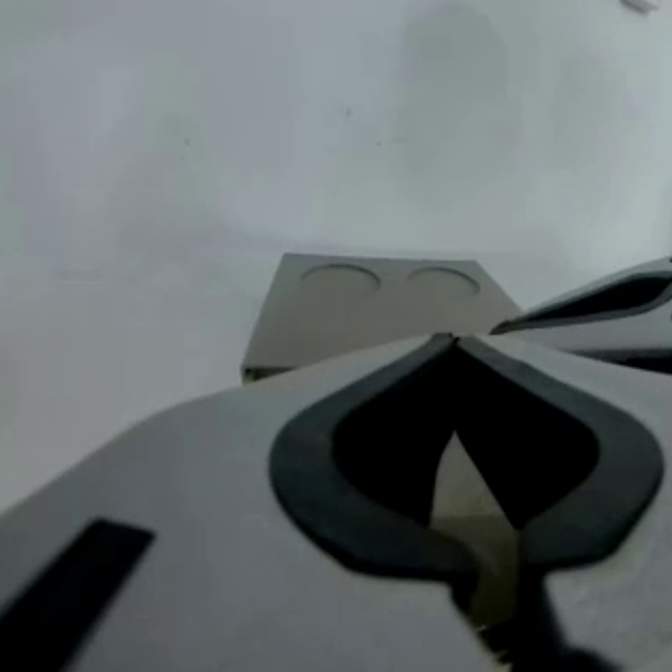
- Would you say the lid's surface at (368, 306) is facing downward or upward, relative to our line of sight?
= up
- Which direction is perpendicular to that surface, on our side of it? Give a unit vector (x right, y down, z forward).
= (0.02, -0.79, -0.61)
